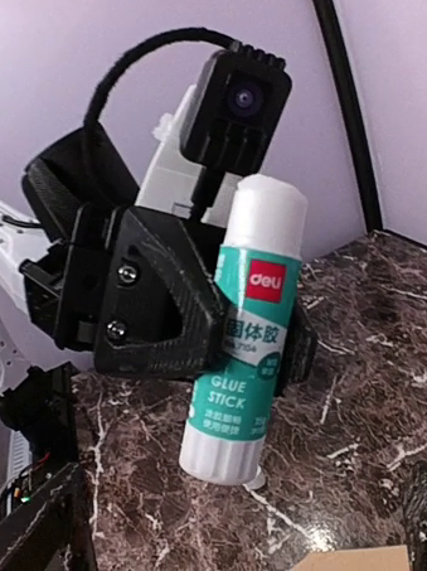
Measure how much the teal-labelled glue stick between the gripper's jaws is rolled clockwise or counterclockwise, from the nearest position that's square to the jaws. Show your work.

Ends: upper (279, 178); lower (218, 483)
Axis, lower to upper (right, down, forward): x=0.20, y=-0.98, z=0.01
Fingers: x=0.07, y=-0.46, z=0.88
Result: clockwise by 13 degrees

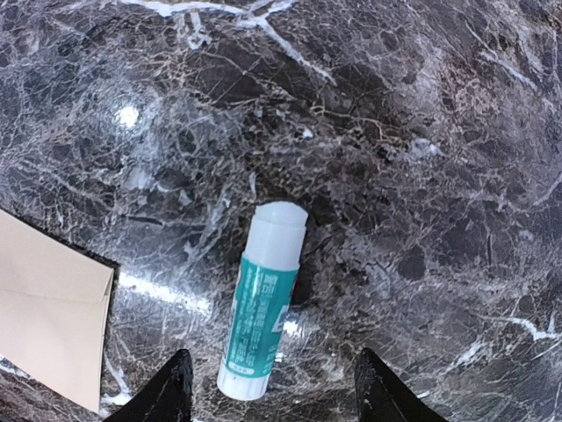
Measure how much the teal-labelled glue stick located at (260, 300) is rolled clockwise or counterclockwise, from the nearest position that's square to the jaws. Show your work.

Ends: upper (283, 201); lower (237, 399)
Axis, lower to upper (right, down, forward): x=0.22, y=-0.97, z=-0.09
Fingers: x=-0.02, y=-0.43, z=0.90
Result: clockwise by 14 degrees

